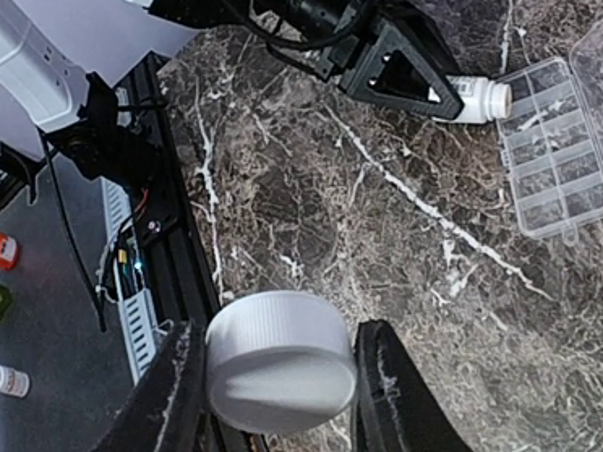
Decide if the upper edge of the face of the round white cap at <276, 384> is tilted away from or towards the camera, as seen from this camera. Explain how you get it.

Normal (right, down, forward): [0.08, 0.54, -0.84]
Result: Towards the camera.

